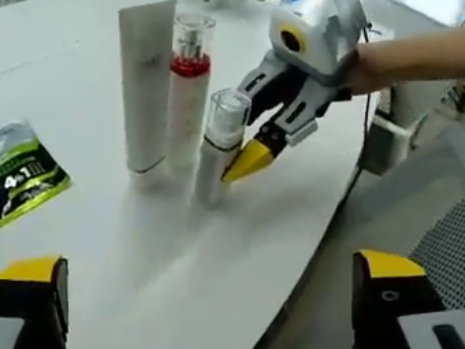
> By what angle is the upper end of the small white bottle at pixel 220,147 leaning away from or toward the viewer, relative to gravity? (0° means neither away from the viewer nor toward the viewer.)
4 deg away.
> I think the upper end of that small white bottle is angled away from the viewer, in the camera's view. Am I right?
No.
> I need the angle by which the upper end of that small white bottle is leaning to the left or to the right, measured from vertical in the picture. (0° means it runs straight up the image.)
16 deg right.
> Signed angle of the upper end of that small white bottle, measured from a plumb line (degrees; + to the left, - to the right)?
-3
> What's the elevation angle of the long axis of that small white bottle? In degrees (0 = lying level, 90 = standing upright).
85 deg.
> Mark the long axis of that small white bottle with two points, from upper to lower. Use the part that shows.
236,90 and 203,204
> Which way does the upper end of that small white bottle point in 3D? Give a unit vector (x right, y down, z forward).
(0.25, -0.72, -0.64)
